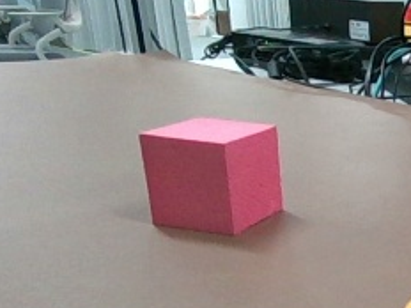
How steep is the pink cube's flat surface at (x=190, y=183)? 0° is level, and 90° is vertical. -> 89 degrees.
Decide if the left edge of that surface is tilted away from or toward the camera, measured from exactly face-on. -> Away.
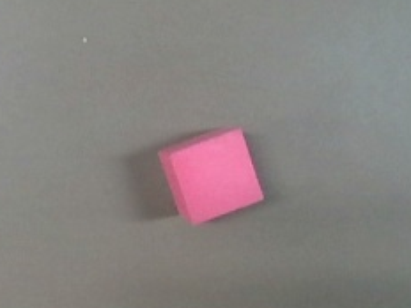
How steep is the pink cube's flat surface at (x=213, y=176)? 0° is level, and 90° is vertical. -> 0 degrees.
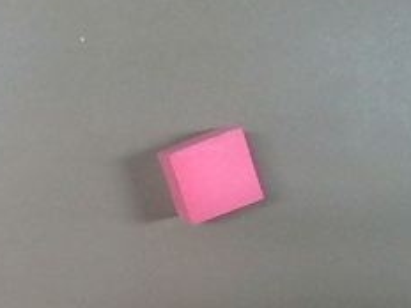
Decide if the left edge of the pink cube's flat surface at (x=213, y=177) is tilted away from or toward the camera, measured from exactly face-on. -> Toward.
